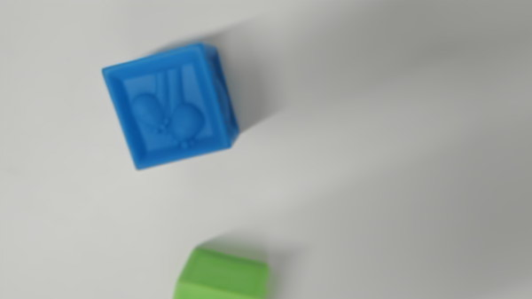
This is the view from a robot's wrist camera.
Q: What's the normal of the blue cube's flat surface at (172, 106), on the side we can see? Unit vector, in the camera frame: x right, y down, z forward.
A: [-0.03, 0.18, -0.98]
